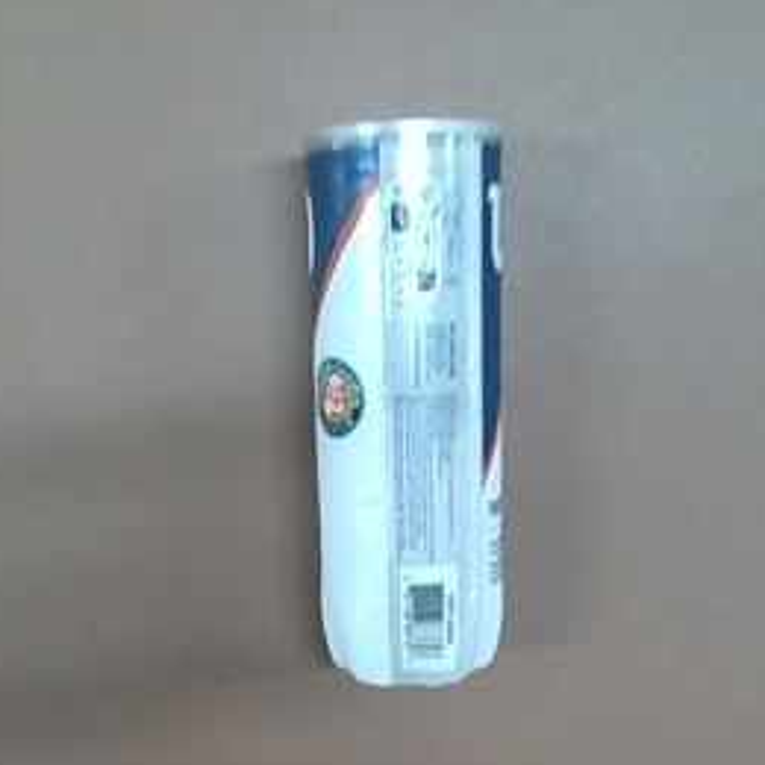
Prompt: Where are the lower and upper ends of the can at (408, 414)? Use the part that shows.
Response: (412, 684) and (405, 119)

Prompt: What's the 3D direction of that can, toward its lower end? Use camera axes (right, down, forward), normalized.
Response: [0.02, 0.99, 0.10]

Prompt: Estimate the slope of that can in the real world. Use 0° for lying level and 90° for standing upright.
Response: 0°

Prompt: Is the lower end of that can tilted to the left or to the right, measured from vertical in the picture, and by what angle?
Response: 1° right

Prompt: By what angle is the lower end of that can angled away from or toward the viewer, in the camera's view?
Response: 8° away

